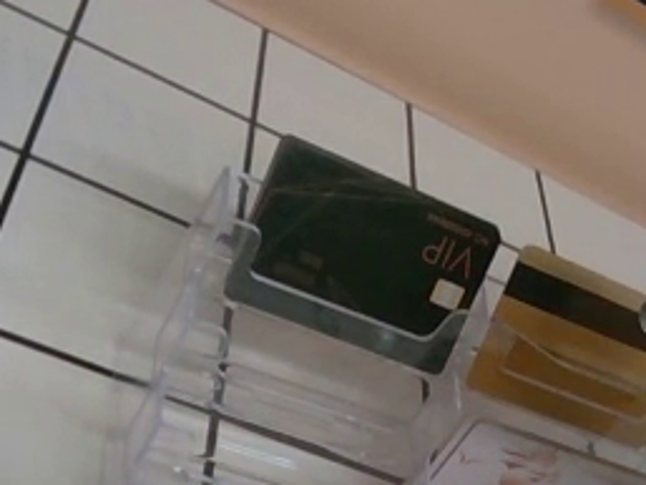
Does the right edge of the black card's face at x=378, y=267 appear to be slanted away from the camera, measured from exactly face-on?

Yep.

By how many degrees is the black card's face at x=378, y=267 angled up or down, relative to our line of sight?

Down by 6°.

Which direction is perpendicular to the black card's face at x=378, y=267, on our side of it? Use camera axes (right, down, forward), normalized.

(0.37, 0.08, -0.93)

